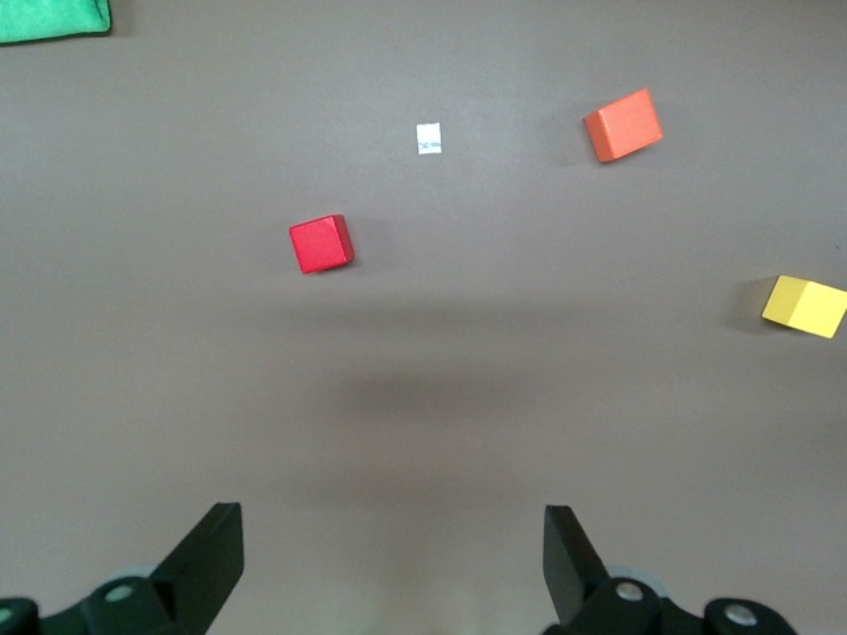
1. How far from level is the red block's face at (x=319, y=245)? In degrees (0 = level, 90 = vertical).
4 deg
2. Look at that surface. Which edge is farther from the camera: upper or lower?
lower
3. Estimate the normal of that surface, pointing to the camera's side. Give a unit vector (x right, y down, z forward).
[-0.07, 0.31, -0.95]
